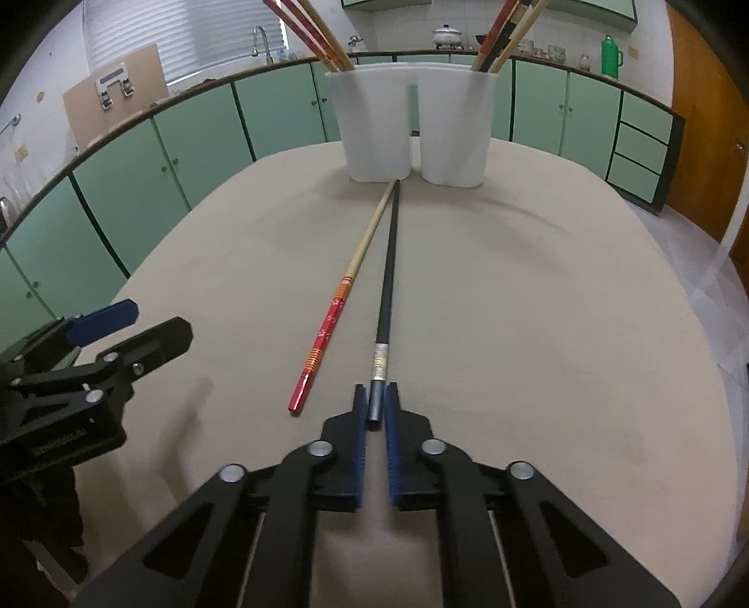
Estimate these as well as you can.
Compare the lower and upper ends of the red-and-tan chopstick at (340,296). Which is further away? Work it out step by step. Ends: upper (394,180); lower (292,414)
Axis, lower to upper (right, down, forward): [0.24, -0.73, 0.64]
Result: upper
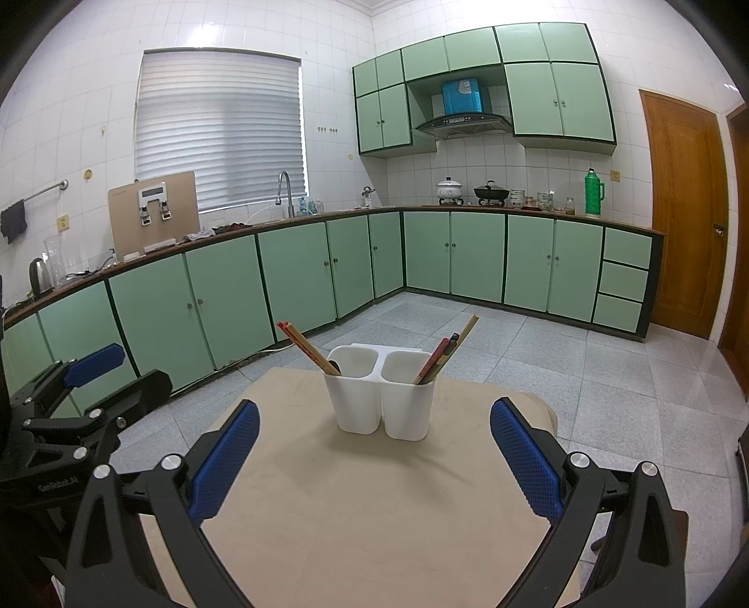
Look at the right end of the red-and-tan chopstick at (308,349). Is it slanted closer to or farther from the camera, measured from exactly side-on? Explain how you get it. Ends: right (338,378); left (280,320)
Axis, left to right (right, down, forward): [0.46, 0.68, 0.57]
Result: farther
